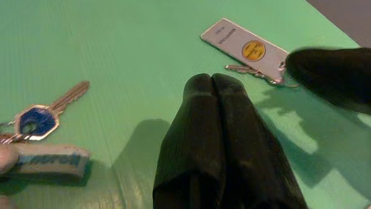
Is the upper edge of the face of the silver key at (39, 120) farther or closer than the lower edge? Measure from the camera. farther
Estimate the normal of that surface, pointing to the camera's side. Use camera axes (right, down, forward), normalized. [0.30, -0.56, -0.77]
